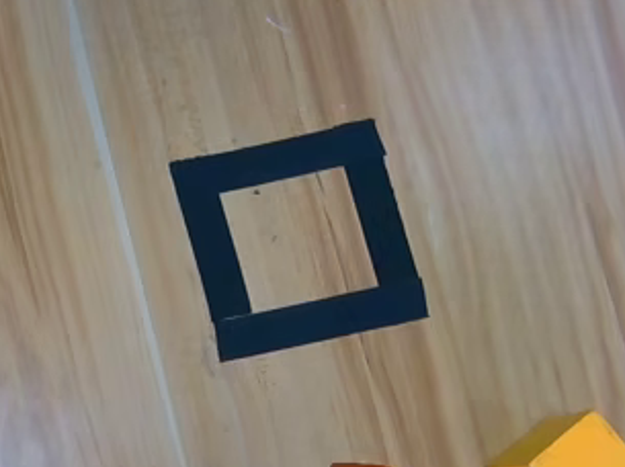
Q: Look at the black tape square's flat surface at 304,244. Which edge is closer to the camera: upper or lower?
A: the lower edge
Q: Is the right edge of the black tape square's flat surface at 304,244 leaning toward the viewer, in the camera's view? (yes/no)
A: no
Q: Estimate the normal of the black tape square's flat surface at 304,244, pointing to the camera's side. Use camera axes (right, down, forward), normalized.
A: x=0.26, y=-0.34, z=-0.90
